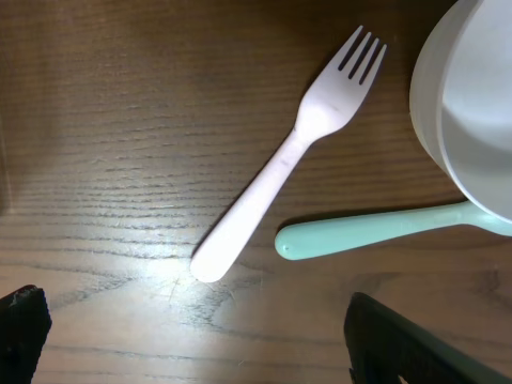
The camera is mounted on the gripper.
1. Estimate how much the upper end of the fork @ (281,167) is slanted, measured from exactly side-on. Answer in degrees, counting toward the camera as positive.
13
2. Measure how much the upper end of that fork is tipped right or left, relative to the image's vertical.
right by 36°
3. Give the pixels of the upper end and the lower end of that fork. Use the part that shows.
(377,35) and (198,279)
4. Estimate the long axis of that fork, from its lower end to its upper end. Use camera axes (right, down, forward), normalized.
x=0.56, y=-0.78, z=-0.28
